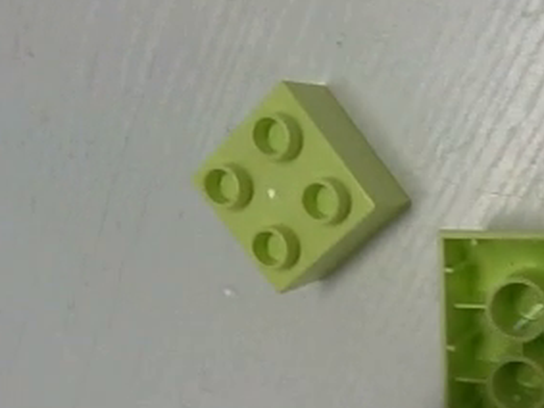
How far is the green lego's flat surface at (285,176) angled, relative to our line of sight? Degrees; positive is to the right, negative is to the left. -28
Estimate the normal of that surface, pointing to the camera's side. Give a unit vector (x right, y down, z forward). x=-0.49, y=0.09, z=-0.87
